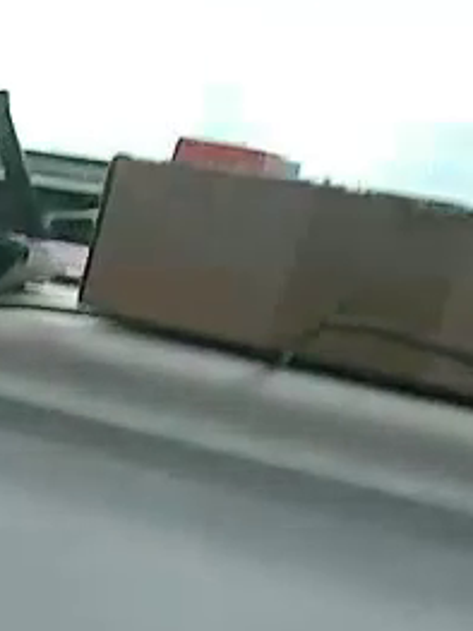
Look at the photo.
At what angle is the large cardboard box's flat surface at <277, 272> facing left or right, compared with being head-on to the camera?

Left by 8 degrees.

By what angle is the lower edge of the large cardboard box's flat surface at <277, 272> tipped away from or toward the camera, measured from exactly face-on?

Away from the camera by 3 degrees.

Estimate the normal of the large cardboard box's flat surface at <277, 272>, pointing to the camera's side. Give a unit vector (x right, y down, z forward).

[-0.18, 0.09, -0.98]

